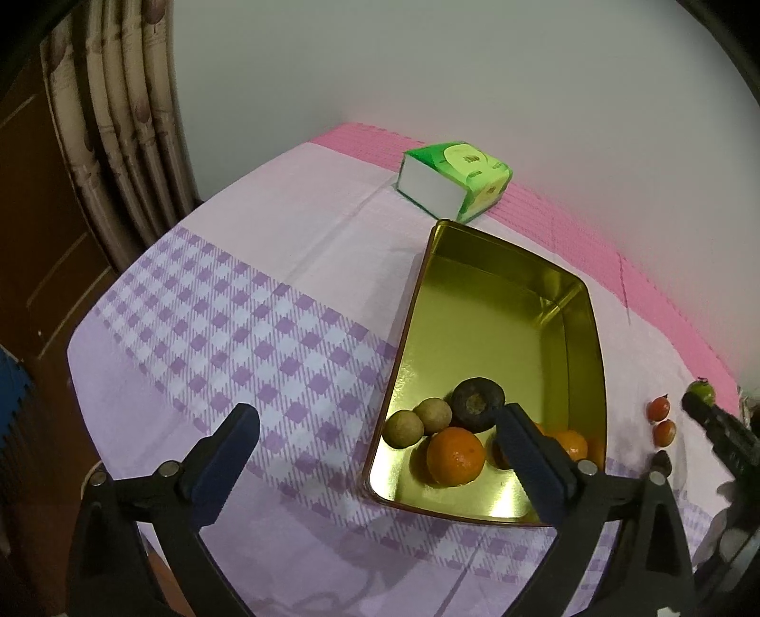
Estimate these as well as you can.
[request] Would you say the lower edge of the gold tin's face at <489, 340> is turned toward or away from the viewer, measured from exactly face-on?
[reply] toward
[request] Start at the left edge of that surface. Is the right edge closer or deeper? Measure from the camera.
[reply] deeper
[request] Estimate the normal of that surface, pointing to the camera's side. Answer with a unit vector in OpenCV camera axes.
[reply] [0.17, -0.54, -0.82]
